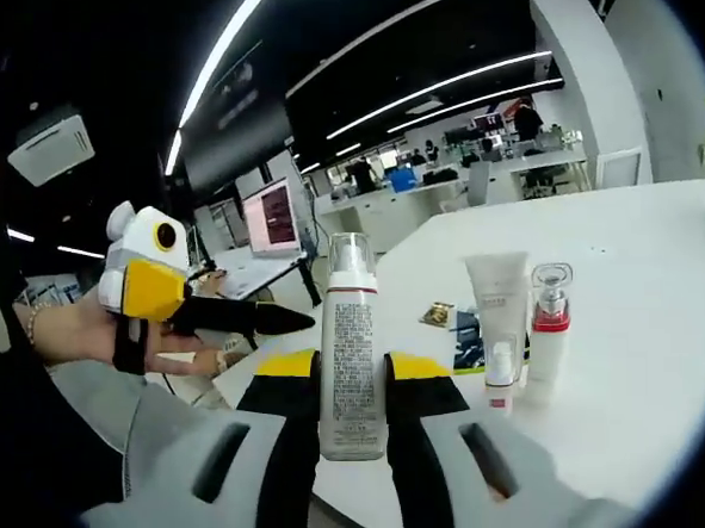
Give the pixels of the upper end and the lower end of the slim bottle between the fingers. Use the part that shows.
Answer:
(x=350, y=234) and (x=353, y=460)
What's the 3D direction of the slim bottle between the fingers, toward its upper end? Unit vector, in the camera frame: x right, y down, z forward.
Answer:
[-0.01, -0.79, 0.61]
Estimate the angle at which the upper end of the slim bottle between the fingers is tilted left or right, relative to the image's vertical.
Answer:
left by 1 degree
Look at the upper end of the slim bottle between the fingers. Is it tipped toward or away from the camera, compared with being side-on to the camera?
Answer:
away from the camera
